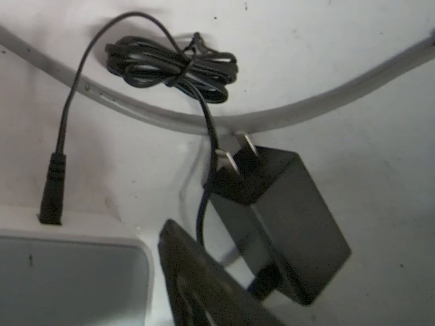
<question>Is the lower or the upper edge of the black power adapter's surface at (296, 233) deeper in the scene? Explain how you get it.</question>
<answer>Normal (right, down, forward): x=0.69, y=0.17, z=-0.71
Result: Lower</answer>
